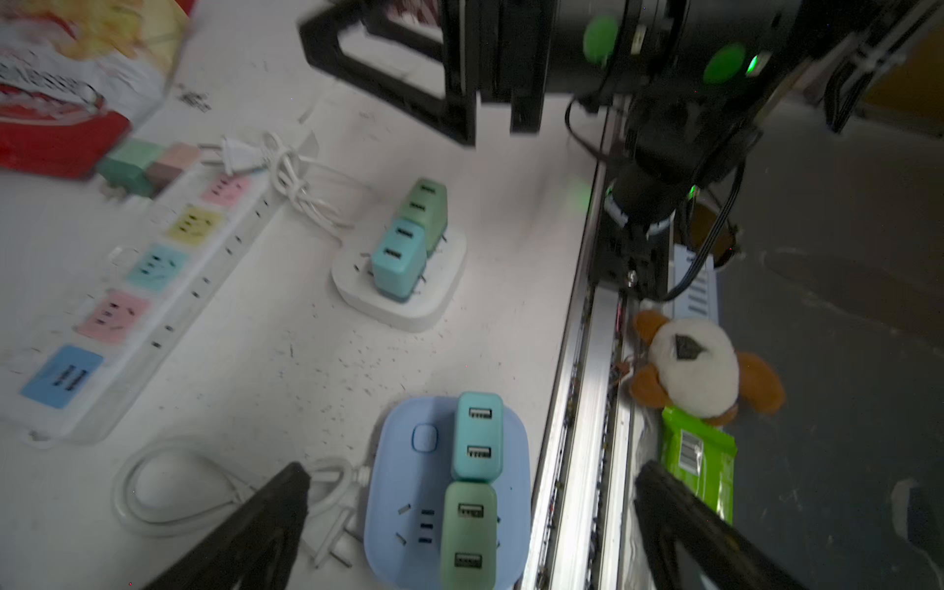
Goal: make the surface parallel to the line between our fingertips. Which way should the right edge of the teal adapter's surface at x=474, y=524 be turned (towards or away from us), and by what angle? Turn it towards us by 1°.
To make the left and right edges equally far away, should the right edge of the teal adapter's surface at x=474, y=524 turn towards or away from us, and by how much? Turn it towards us by 2°.
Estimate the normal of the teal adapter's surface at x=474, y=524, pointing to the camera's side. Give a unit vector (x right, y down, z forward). [0.03, -0.53, -0.85]
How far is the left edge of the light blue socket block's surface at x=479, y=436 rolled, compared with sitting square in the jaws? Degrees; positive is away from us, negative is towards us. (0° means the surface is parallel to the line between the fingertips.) -3
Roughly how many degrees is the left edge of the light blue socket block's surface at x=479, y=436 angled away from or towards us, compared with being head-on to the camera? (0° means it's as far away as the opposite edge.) Towards by 5°.
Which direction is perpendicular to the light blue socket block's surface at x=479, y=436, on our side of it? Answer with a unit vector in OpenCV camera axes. [0.07, -0.49, -0.87]
